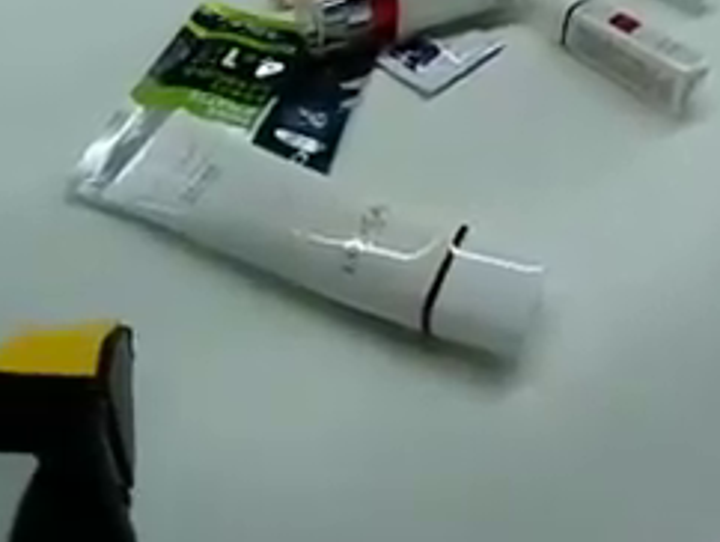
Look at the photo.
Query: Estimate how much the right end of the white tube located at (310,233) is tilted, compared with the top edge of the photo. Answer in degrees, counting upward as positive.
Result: -24
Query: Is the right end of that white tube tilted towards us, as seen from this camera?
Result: yes
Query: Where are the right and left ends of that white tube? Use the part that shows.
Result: (533,319) and (97,126)
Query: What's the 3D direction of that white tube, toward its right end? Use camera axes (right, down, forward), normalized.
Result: [0.85, 0.36, -0.40]
